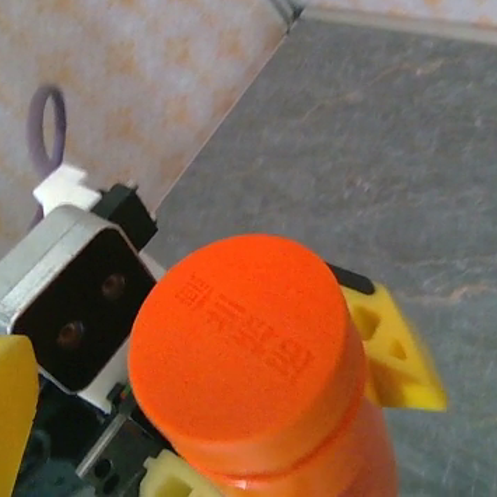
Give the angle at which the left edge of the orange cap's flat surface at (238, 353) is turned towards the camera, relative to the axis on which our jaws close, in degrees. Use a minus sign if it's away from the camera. -8
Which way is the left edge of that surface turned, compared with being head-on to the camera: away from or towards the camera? away from the camera
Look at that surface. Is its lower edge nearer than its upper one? yes
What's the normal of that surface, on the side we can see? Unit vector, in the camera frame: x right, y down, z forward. x=-0.18, y=-0.57, z=-0.80
